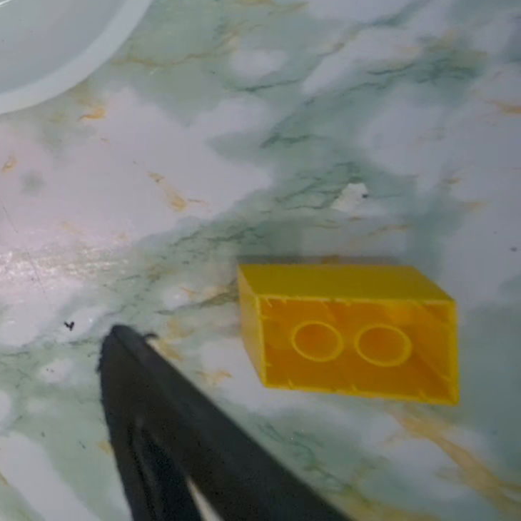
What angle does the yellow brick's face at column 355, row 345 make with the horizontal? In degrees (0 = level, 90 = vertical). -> 3 degrees
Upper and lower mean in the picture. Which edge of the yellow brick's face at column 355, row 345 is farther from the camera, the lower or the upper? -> the lower edge
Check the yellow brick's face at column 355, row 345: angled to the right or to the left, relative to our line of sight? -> to the right
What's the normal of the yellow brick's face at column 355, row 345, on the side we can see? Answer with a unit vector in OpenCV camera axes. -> x=0.27, y=0.41, z=-0.87
